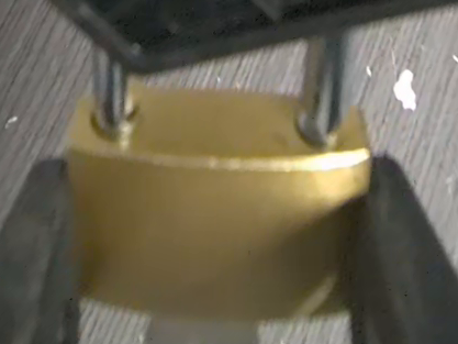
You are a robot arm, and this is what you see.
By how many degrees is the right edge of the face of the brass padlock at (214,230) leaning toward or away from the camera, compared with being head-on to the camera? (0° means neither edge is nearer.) 3 degrees toward the camera.
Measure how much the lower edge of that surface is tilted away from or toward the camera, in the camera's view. 48 degrees away from the camera.
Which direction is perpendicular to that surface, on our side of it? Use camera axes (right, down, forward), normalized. [-0.02, 0.71, -0.71]
